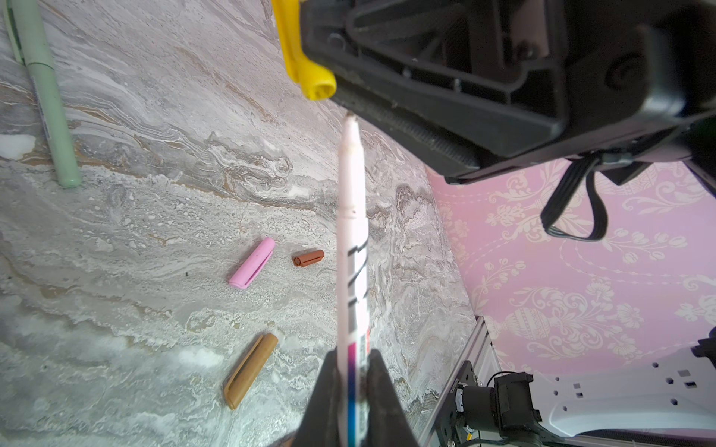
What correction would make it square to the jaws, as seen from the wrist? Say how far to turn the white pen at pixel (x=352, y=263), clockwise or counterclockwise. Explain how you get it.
Ends: upper (x=350, y=111); lower (x=354, y=446)
Axis, lower to upper (right, down, forward): (-0.01, -1.00, 0.03)
Fingers: (-0.02, -0.46, 0.89)
Result: Turn it clockwise by 1°

